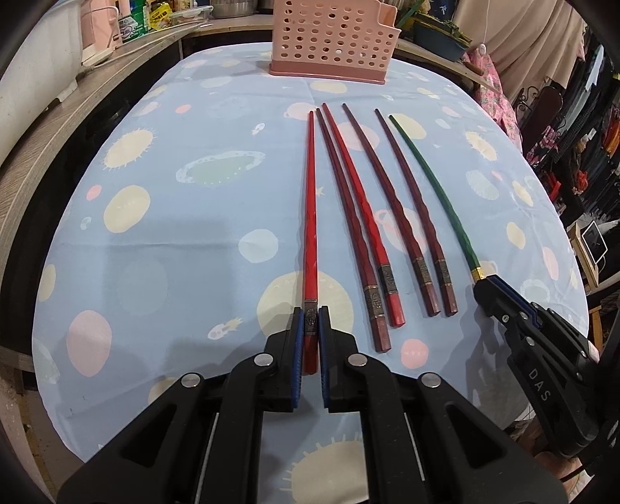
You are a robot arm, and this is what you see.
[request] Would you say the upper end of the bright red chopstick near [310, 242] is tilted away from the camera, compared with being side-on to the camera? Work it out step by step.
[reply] Ends: upper [310, 111]; lower [310, 373]
Axis, lower to upper (right, down, forward): [0.00, -0.88, 0.48]
Result: Yes
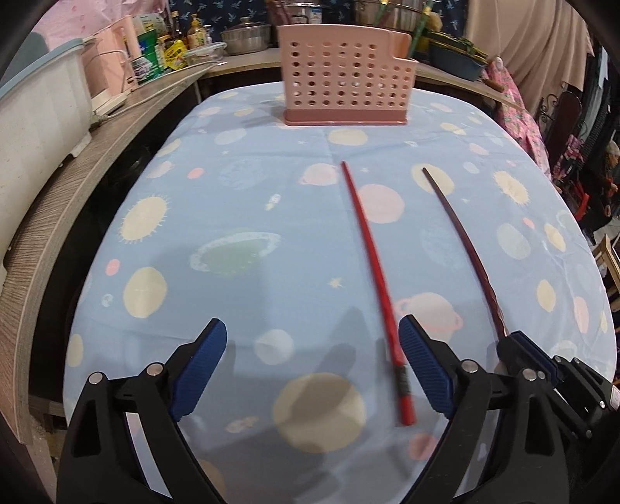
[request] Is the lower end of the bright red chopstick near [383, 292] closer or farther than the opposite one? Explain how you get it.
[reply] Ends: lower [408, 425]; upper [342, 161]
Axis, upper to lower (right, down, forward): [0.10, 0.82, -0.56]
Result: Closer
